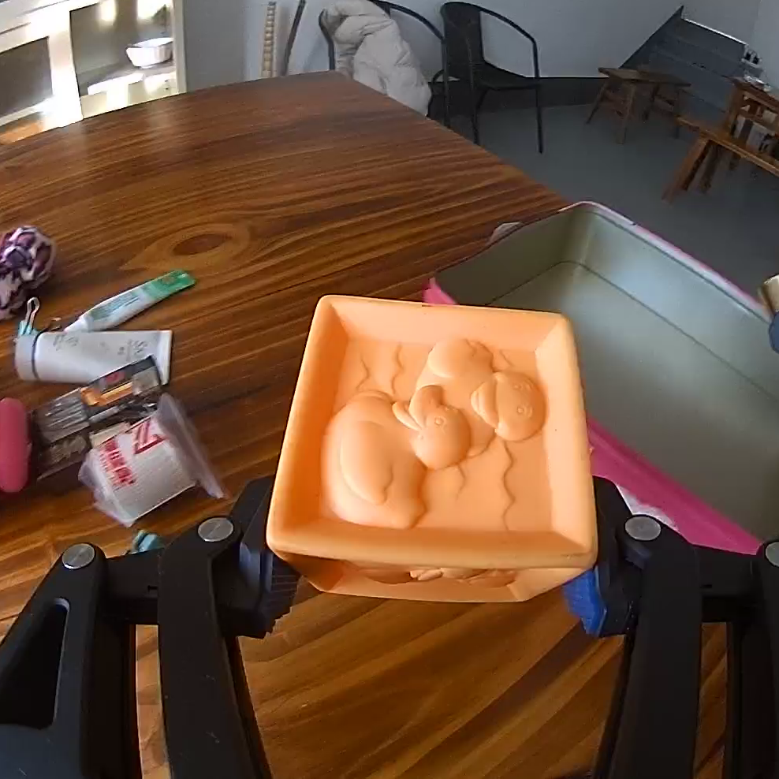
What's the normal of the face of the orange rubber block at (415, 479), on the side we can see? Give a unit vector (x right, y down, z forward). [0.00, -0.52, -0.85]
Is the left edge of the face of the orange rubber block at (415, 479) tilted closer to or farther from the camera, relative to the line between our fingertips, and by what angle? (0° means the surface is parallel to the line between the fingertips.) 3 degrees closer
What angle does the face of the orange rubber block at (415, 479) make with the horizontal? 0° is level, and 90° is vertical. 8 degrees
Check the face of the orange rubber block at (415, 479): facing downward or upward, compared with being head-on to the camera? up
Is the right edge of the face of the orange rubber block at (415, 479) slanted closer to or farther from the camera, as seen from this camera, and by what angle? 3 degrees farther
